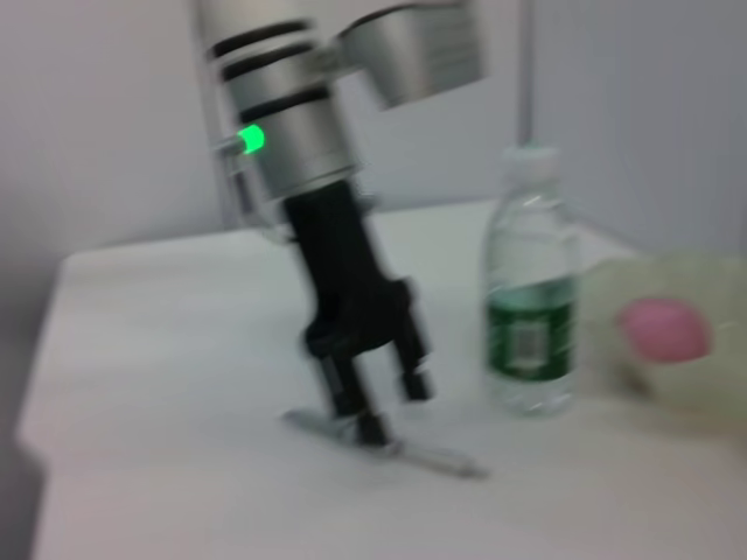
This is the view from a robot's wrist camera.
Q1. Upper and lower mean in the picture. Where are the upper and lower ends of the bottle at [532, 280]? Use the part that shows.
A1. [534, 146] and [530, 415]

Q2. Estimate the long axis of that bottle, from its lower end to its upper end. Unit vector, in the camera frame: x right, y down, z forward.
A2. x=-0.05, y=-0.96, z=-0.28

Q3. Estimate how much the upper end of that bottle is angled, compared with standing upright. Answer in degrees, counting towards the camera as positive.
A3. -5

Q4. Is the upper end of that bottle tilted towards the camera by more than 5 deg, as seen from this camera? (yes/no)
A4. yes

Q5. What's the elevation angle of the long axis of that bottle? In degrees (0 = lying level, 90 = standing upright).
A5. 84 deg

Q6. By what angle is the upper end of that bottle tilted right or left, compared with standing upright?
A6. 2 deg left

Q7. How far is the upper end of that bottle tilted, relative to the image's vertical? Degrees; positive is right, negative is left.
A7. 1

